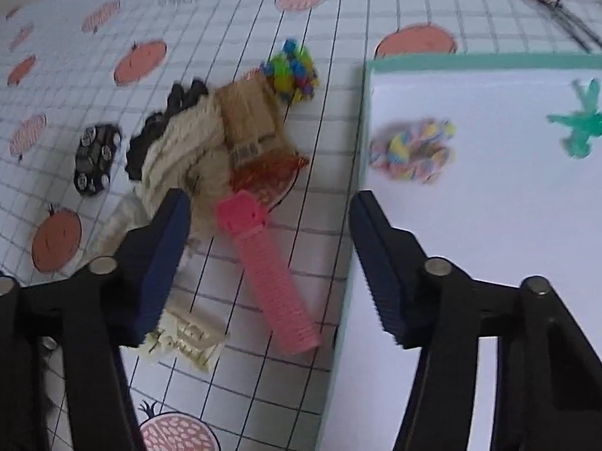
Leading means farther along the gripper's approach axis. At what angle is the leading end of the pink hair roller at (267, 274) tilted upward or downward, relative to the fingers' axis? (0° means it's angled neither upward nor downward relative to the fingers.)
Upward by 32 degrees.
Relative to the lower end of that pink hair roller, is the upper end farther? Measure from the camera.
Yes.
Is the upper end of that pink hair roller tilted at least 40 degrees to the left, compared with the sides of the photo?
No.
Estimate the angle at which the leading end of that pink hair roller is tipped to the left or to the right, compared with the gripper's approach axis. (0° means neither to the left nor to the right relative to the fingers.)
To the left by 25 degrees.
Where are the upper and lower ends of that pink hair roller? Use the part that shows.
(233, 193) and (303, 353)
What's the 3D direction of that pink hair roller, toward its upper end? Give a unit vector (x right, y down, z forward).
x=-0.41, y=-0.85, z=0.33
